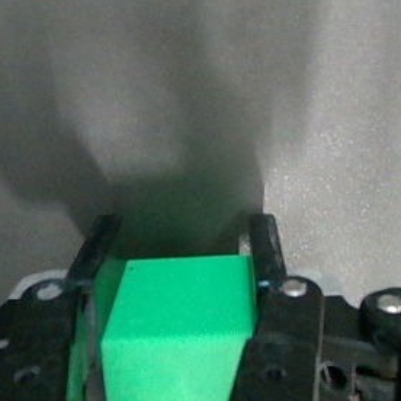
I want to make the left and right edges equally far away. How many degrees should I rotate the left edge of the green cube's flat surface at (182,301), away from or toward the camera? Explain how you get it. Normal (right, down, forward): x=-0.07, y=-0.88, z=-0.47
Result: turn it toward the camera by 8°
